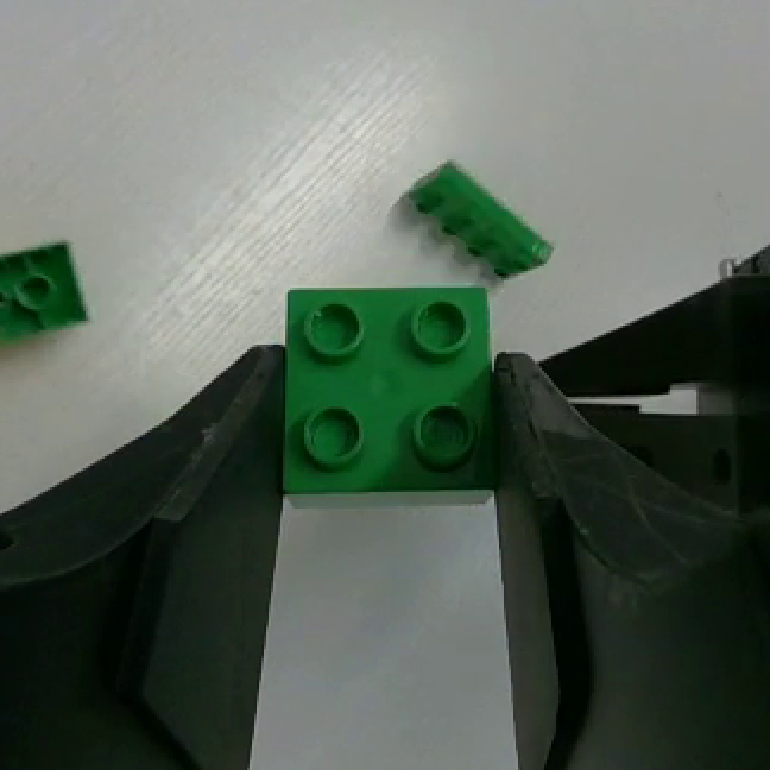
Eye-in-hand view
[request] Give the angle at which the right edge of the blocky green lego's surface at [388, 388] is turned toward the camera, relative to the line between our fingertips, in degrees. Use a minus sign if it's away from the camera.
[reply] -3
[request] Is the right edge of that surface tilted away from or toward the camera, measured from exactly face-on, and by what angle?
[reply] 0°
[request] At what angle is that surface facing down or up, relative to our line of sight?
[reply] 11° up
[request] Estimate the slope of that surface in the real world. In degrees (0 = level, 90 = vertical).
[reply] 20°
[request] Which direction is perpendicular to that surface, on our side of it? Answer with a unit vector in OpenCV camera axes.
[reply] x=0.00, y=-0.19, z=-0.98
